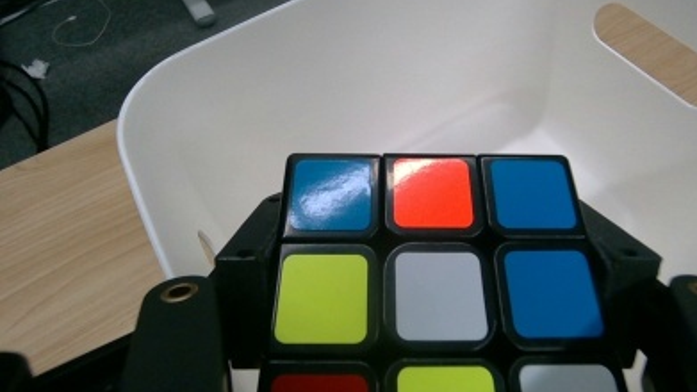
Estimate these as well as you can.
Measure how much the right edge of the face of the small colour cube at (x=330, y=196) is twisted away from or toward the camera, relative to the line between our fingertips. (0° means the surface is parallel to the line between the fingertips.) Toward by 1°.
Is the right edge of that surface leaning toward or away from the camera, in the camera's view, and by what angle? Toward by 8°.
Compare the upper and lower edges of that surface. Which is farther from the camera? Upper.
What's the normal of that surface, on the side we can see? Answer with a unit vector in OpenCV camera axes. [-0.08, -0.51, -0.86]
